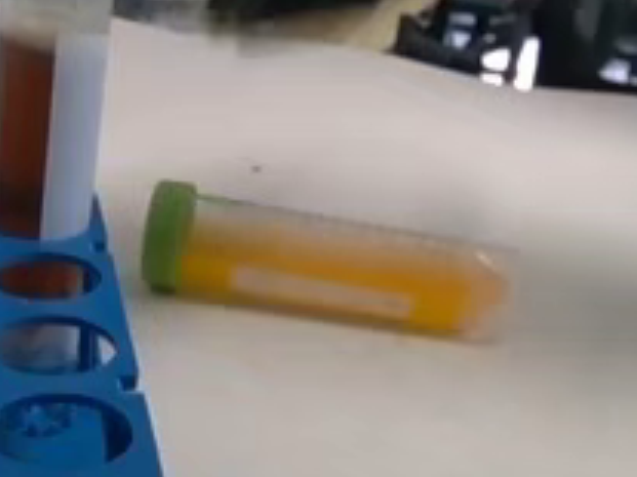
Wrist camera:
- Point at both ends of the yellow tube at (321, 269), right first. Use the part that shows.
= (506, 298) and (143, 242)
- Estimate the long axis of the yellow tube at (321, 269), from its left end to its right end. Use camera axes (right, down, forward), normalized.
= (0.99, 0.16, 0.02)
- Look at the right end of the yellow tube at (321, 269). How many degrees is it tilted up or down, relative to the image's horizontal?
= down by 9 degrees
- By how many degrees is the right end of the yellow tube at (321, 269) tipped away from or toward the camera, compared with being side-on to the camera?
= away from the camera by 1 degree
